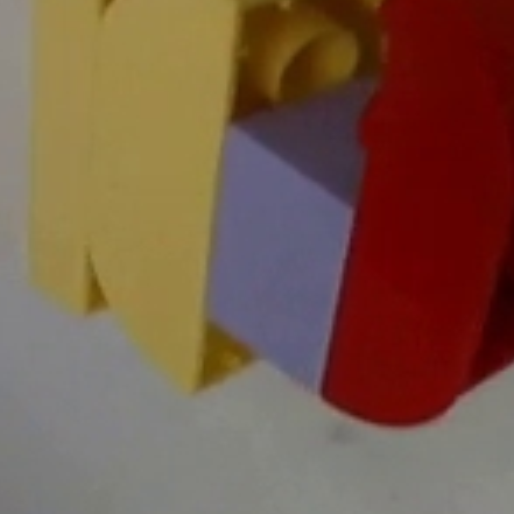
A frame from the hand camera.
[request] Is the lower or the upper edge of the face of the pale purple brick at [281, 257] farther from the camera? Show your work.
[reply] Normal (right, down, forward): (-0.74, 0.37, -0.56)
Result: the lower edge
